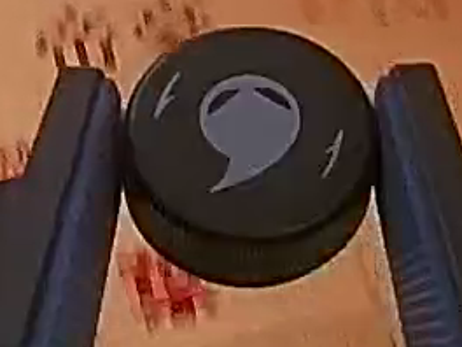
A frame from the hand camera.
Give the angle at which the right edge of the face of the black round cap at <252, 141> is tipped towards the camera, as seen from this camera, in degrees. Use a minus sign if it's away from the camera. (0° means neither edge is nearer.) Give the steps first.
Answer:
Normal (right, down, forward): [0.00, -0.39, -0.92]
Result: -1
